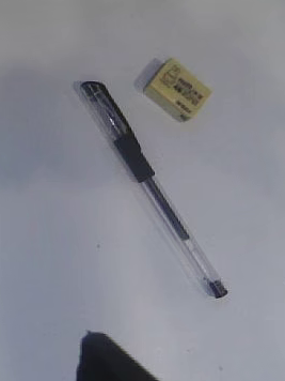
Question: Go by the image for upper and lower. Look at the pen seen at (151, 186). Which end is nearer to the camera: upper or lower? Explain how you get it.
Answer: Ends: upper (86, 80); lower (221, 297)
Axis, lower to upper (right, down, forward): (-0.50, -0.84, -0.19)
Result: upper

